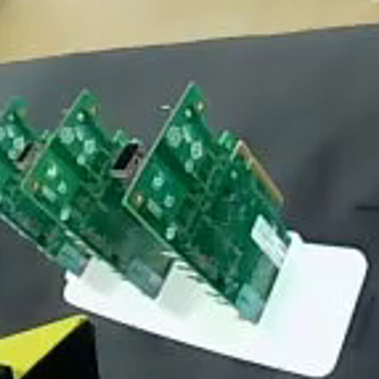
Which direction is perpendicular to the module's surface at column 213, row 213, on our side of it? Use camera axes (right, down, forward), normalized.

x=0.75, y=0.10, z=-0.66

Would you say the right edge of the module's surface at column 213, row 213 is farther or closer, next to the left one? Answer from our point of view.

Farther

